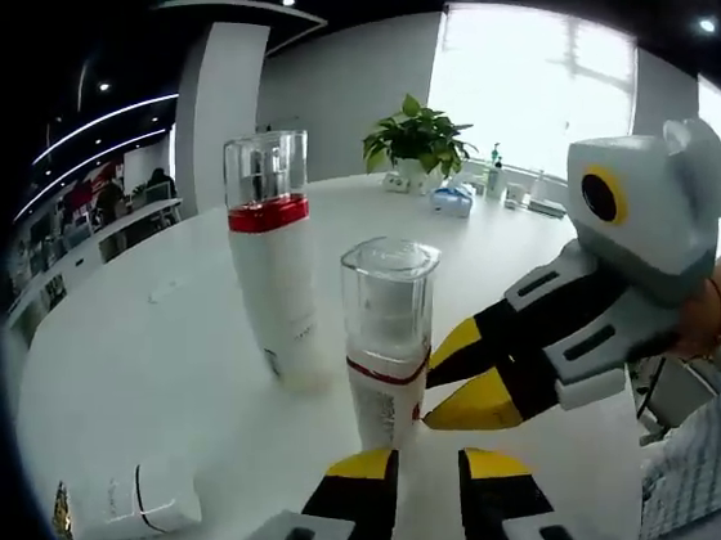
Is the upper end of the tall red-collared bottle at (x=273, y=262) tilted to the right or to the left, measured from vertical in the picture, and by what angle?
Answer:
9° left
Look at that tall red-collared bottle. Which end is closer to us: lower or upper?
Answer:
Upper
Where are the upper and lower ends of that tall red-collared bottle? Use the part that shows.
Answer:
(x=264, y=133) and (x=304, y=389)
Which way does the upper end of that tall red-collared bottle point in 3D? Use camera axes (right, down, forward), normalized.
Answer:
[-0.05, -0.93, -0.36]
